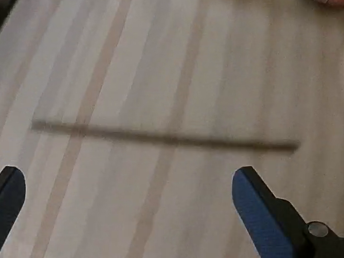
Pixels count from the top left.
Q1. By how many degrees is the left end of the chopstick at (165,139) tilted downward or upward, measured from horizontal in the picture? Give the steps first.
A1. Ends: left (31,123); right (300,147)
Result: 5° upward.

